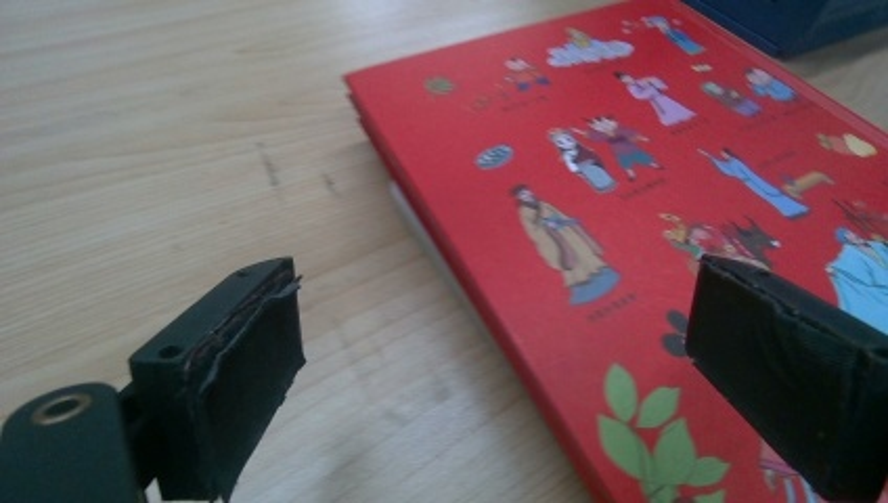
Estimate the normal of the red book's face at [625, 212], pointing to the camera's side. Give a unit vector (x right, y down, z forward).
[0.02, -0.56, -0.83]

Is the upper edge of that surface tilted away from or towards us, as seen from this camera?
away from us

